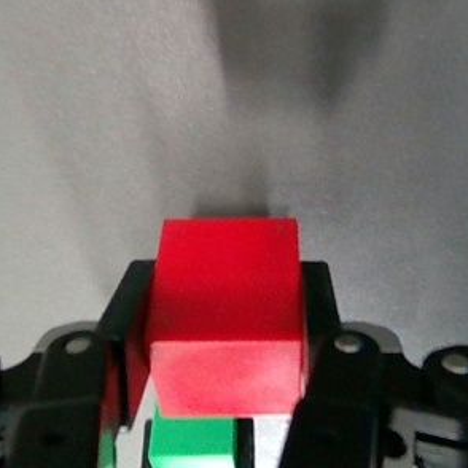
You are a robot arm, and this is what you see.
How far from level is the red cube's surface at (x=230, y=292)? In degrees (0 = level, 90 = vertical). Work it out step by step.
Normal (right, down, forward): [-0.08, -0.59, -0.80]
Up: [-0.03, 0.76, -0.64]
Result: 86 degrees
